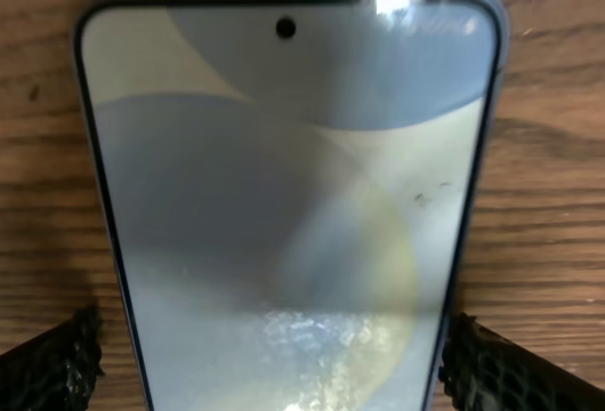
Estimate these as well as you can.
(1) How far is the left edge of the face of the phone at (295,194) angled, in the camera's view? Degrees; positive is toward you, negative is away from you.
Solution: 2
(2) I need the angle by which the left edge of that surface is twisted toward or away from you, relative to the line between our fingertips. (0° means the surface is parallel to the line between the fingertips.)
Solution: 0 degrees
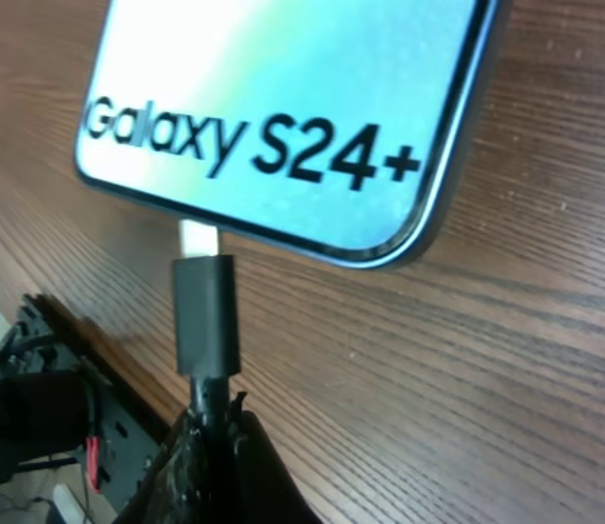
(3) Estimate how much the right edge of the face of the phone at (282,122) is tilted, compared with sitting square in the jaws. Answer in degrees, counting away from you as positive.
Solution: -35
